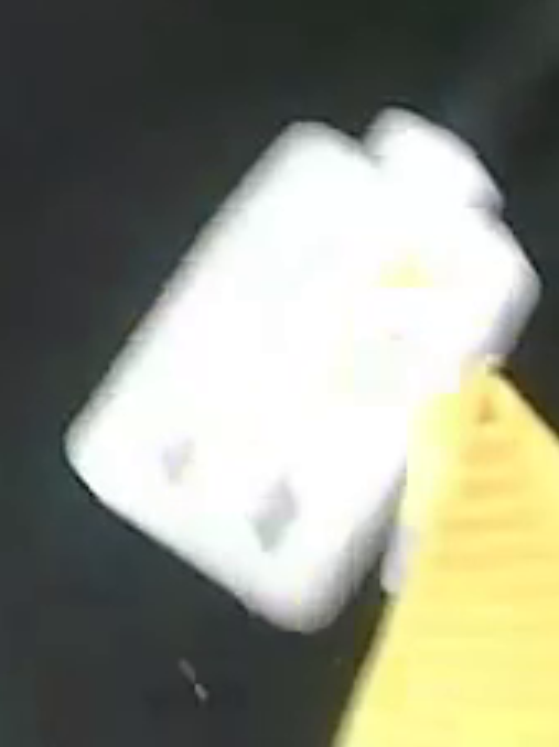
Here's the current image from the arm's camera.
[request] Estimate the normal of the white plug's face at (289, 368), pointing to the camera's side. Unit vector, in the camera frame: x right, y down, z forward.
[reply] (0.07, -0.09, -0.99)
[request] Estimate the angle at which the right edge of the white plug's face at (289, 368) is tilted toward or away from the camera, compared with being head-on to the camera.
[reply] away from the camera by 4°
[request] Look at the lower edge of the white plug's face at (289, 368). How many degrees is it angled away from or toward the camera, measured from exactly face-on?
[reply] toward the camera by 5°
